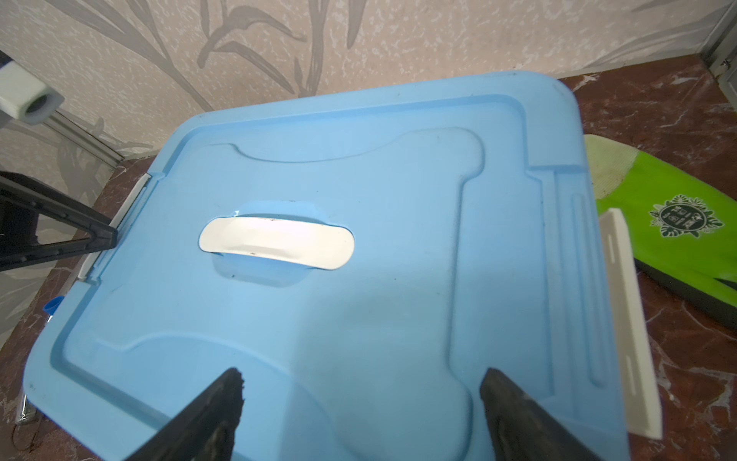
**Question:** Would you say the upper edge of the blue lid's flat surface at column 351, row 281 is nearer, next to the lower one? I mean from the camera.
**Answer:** no

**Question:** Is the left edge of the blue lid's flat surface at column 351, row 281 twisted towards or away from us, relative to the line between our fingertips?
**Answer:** away

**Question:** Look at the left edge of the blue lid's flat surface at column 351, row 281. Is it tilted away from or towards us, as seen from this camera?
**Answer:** away

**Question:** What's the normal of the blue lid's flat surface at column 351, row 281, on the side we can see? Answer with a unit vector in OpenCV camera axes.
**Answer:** [-0.27, -0.46, -0.84]

